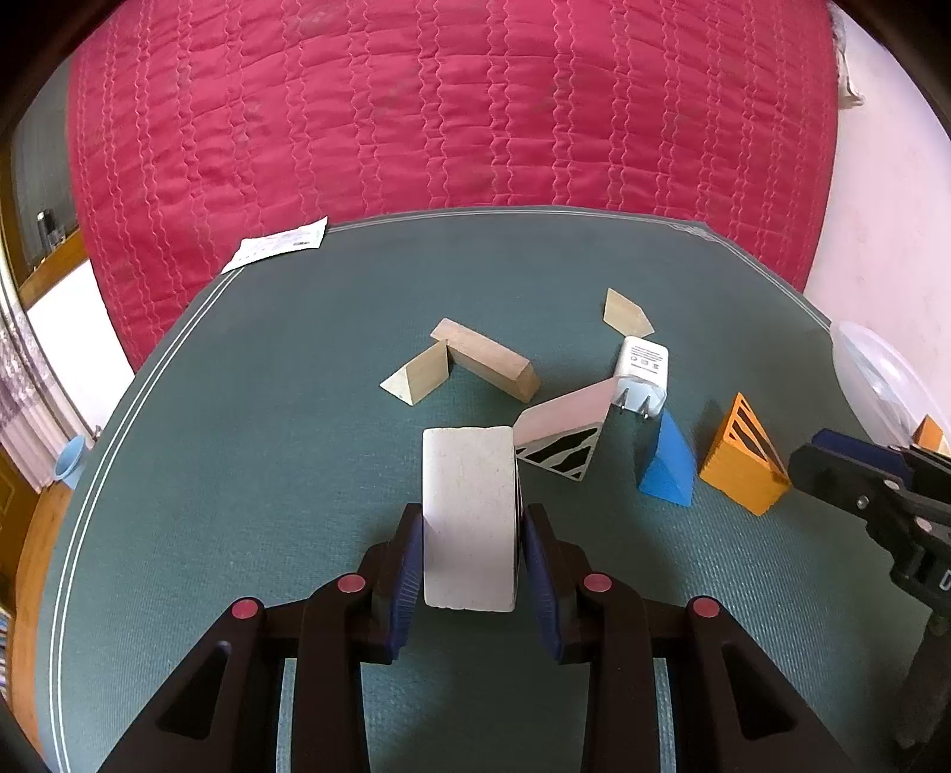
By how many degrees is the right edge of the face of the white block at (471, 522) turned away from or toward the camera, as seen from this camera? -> toward by 11 degrees
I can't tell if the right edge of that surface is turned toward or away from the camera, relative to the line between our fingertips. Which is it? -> toward
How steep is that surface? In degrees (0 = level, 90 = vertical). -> 35 degrees
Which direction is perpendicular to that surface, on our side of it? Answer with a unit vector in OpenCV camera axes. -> x=-0.18, y=-0.25, z=-0.95
